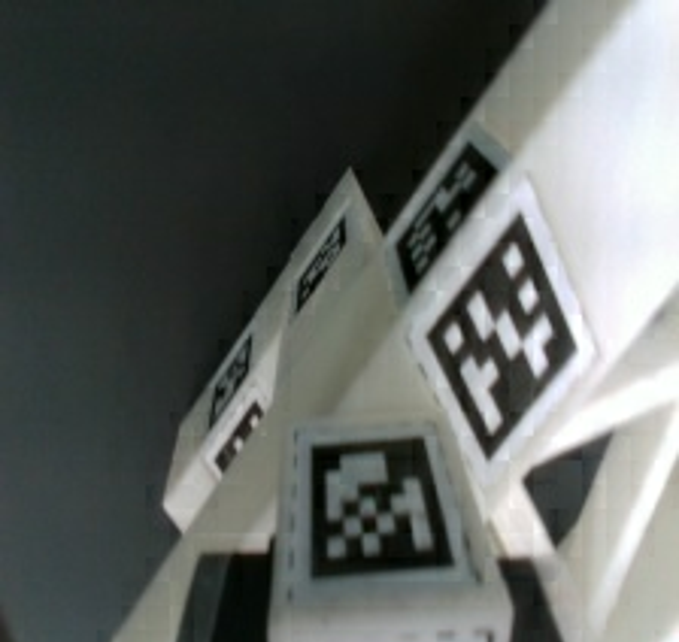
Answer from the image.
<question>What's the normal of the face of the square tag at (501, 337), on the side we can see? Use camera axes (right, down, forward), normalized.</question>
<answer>x=0.01, y=0.36, z=-0.93</answer>
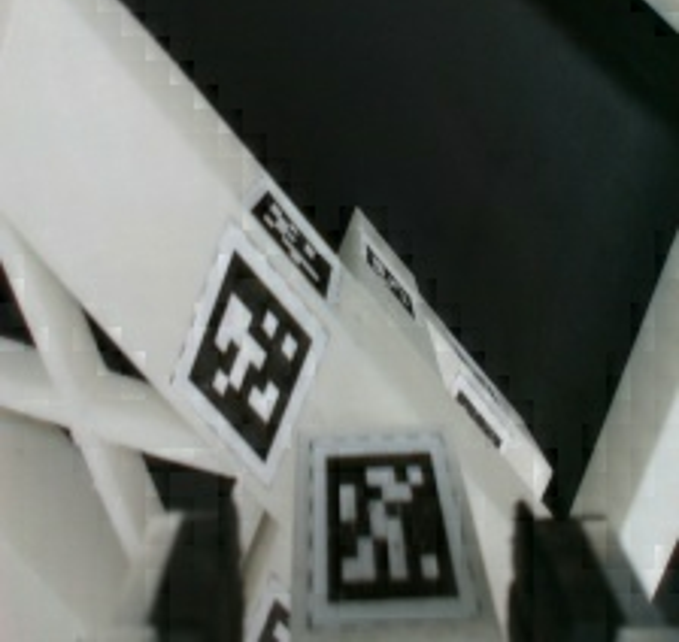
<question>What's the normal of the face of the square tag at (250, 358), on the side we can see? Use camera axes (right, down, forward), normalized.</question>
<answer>x=-0.06, y=0.25, z=-0.97</answer>
